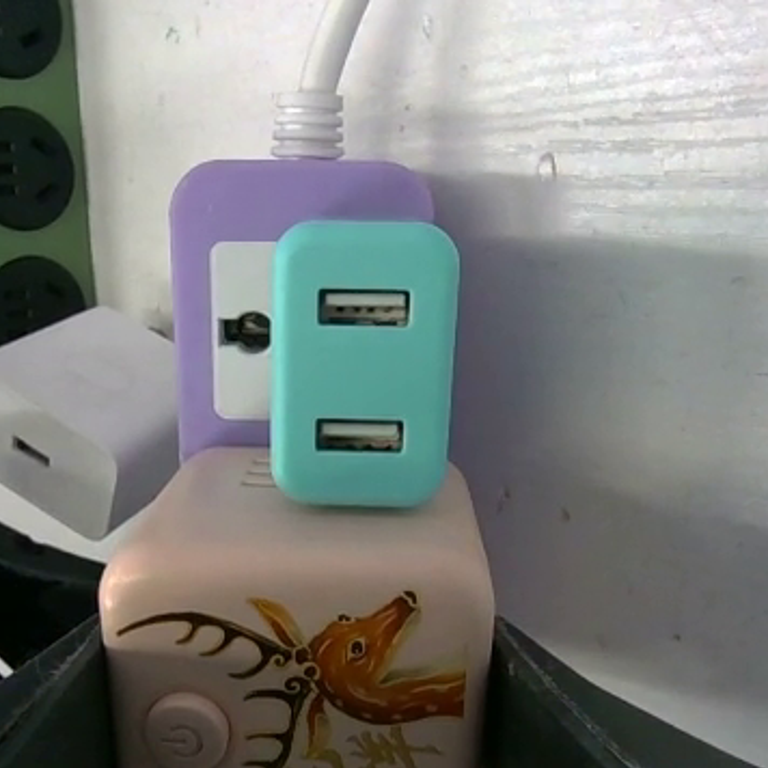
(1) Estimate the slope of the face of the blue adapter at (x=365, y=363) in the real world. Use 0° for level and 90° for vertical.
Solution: 44 deg
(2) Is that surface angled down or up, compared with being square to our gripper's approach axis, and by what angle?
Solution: Up by 38 deg
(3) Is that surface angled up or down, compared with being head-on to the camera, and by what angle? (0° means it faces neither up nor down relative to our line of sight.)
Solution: Down by 1 deg
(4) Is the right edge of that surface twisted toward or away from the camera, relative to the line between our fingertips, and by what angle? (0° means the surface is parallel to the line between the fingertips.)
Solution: Toward by 5 deg
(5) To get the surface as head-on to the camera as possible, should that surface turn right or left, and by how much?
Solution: Turn it right by 2 deg
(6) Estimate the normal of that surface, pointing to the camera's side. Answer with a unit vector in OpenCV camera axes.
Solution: x=-0.01, y=0.04, z=-1.00
